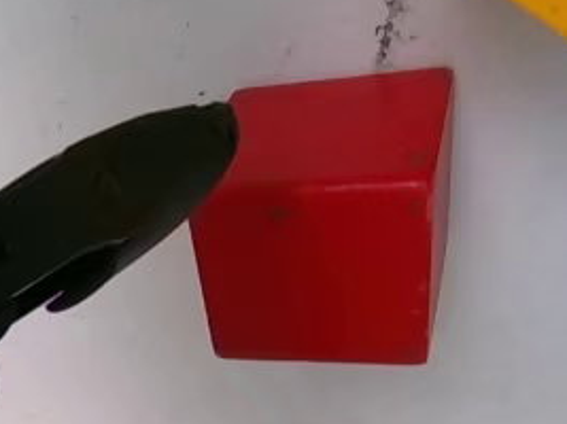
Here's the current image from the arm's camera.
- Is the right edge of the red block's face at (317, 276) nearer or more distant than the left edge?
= Nearer.
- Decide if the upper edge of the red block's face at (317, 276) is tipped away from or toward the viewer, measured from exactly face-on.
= Toward.
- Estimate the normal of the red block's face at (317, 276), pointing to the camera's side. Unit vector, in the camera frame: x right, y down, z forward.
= x=-0.20, y=0.53, z=-0.83
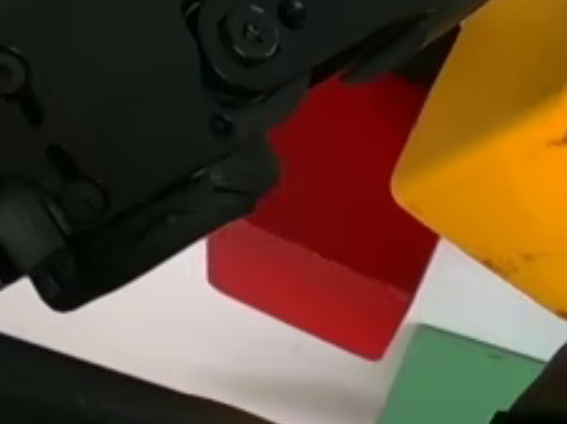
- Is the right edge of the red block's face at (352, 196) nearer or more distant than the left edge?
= More distant.
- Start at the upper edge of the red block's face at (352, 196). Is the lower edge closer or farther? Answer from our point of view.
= Closer.
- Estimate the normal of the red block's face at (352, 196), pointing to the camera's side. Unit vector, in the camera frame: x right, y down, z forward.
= x=0.11, y=-0.37, z=-0.92
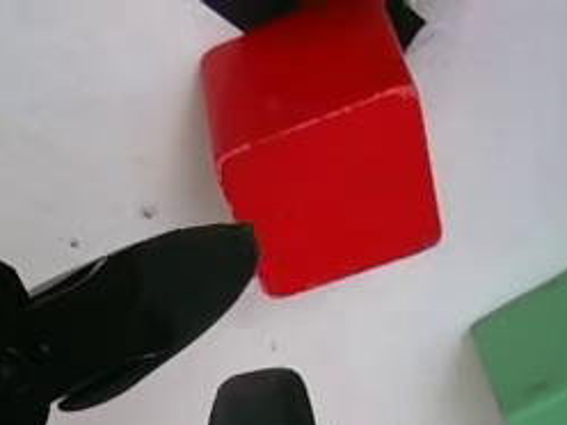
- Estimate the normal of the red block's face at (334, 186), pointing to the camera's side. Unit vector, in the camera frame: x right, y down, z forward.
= x=0.10, y=0.54, z=-0.84
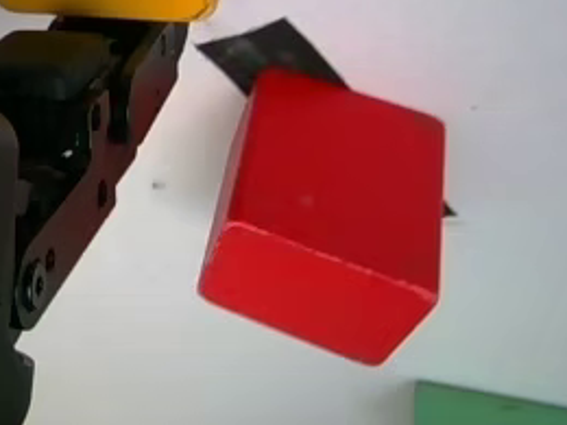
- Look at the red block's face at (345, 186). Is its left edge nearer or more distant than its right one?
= Nearer.
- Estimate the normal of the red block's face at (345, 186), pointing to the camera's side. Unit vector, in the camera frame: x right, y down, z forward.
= x=0.26, y=-0.46, z=-0.85
